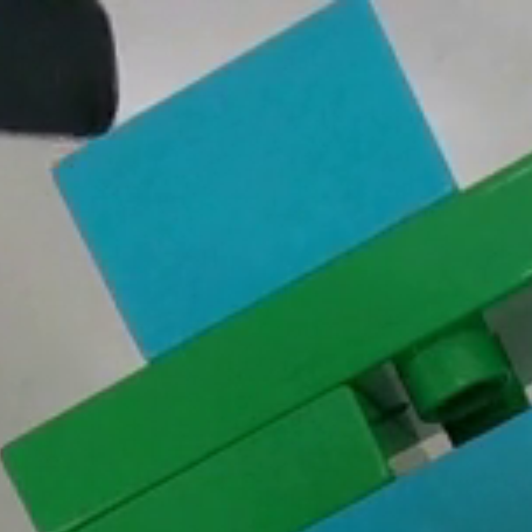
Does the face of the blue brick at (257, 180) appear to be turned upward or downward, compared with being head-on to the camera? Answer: Up.
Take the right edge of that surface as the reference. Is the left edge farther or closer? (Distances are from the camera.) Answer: Farther.
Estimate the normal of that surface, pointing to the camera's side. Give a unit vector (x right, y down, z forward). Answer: (-0.25, -0.19, -0.95)
